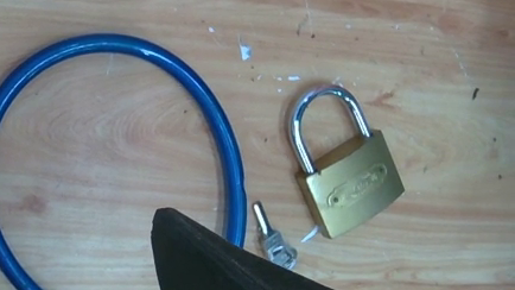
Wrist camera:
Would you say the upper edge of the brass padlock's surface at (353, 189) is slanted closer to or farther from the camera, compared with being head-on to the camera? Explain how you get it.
Normal (right, down, forward): x=0.56, y=0.12, z=-0.82
Result: Closer.
